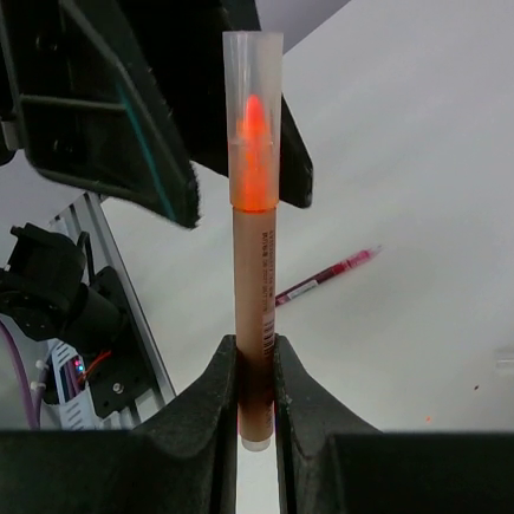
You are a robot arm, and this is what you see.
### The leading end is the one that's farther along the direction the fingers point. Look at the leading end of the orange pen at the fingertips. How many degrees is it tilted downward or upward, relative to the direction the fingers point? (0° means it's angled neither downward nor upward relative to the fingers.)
64 deg up

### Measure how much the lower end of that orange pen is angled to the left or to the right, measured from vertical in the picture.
0 deg

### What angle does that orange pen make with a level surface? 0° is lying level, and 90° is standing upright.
50 deg

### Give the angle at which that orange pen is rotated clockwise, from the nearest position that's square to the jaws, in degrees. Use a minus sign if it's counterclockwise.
0

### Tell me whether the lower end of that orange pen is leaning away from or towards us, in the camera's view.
away

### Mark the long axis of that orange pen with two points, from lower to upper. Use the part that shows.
(256, 449) and (253, 32)

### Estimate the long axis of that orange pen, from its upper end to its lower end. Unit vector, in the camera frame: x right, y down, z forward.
[0.00, 0.94, 0.35]

